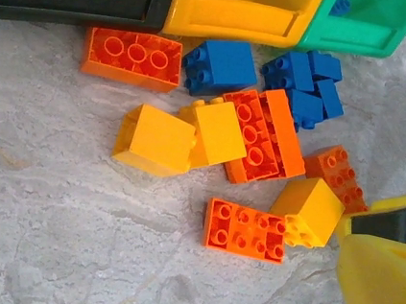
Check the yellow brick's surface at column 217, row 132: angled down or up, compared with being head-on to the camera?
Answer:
up
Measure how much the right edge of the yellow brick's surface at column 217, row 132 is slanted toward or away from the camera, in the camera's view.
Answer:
36° away from the camera
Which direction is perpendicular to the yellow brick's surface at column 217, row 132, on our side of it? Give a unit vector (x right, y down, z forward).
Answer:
[0.54, -0.15, -0.83]
